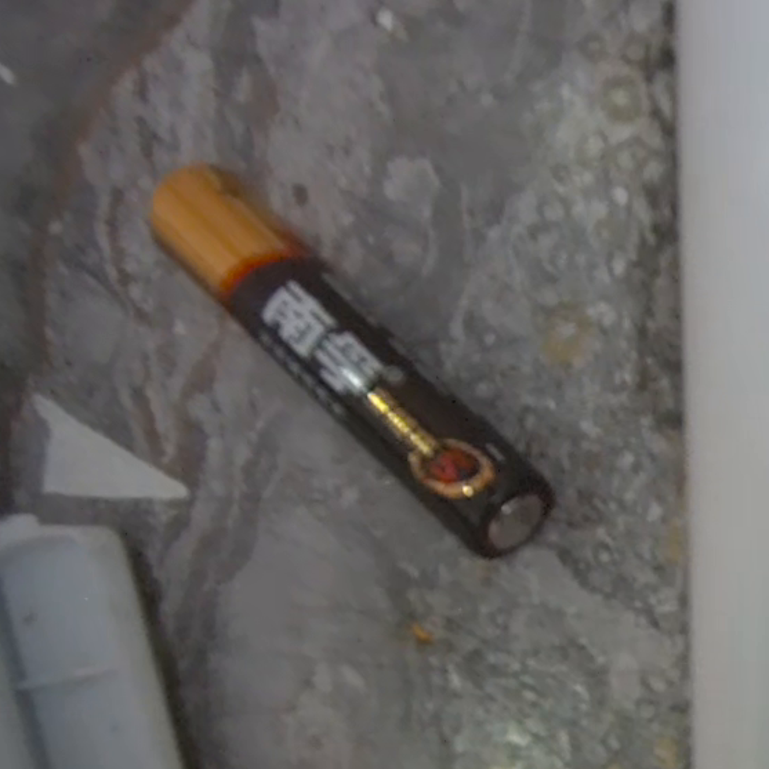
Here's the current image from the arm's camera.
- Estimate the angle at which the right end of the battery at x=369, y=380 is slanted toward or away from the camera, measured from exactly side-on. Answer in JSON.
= {"direction": "toward", "degrees": 36}
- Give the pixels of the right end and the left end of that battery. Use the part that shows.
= x=530, y=537 and x=163, y=180
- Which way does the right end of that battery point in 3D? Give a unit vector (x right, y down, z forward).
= x=0.59, y=0.59, z=-0.56
